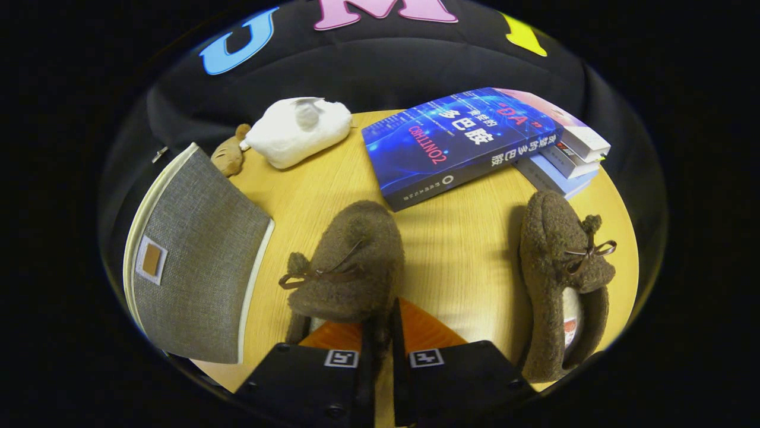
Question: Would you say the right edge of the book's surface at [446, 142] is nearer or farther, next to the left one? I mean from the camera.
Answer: nearer

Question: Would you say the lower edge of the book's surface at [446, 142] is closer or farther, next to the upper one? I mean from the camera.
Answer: closer

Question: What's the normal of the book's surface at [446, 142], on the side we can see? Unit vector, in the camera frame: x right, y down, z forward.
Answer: x=-0.41, y=-0.44, z=-0.80

